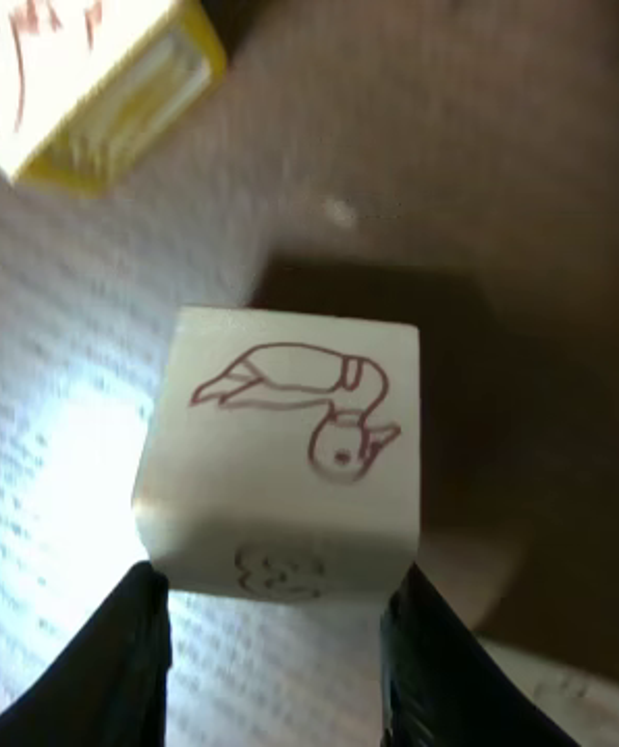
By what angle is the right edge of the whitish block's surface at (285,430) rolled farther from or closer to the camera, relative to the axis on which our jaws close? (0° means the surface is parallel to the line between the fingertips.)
3 degrees closer.
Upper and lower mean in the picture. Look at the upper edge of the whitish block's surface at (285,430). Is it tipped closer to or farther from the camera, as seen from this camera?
Farther.
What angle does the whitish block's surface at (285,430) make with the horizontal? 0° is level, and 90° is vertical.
40 degrees.
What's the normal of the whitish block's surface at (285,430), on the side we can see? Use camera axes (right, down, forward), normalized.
x=0.01, y=-0.49, z=-0.87
